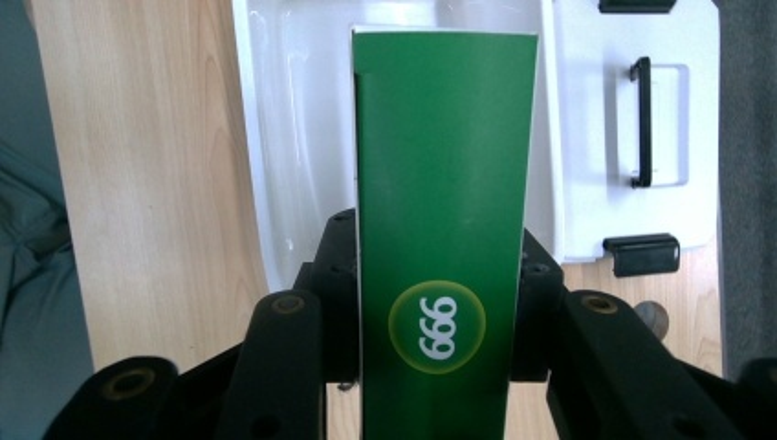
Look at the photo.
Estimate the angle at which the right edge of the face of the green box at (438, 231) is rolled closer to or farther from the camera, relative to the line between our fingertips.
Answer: 0 deg
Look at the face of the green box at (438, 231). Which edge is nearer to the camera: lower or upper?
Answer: the upper edge
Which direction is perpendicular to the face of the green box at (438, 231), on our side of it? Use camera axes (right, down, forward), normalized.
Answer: x=0.01, y=0.23, z=-0.97
